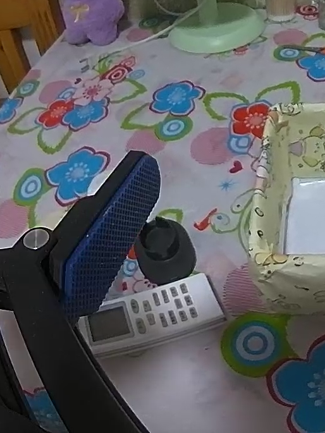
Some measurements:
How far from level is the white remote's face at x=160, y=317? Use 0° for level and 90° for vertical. 1°
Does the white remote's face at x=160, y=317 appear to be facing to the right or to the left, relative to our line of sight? Left
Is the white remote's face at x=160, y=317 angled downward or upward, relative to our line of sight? Up
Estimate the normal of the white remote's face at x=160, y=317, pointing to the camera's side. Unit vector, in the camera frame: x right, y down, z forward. x=-0.30, y=-0.59, z=-0.75
